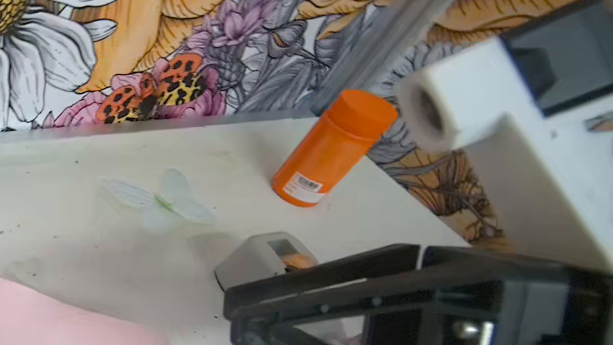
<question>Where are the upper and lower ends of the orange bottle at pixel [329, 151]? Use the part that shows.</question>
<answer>[376, 95] and [288, 201]</answer>
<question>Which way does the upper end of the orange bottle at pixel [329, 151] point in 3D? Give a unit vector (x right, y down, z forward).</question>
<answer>(0.52, -0.76, -0.40)</answer>
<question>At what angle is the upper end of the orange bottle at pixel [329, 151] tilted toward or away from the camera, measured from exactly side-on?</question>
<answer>toward the camera by 21°</answer>
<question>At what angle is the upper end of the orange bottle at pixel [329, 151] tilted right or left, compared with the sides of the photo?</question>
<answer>right by 40°</answer>
